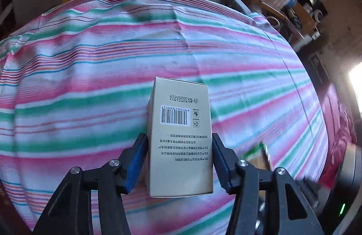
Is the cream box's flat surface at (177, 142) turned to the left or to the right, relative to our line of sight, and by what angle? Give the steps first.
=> Normal (right, down, forward): (0.29, -0.23, -0.93)
Result: To the right by 16°
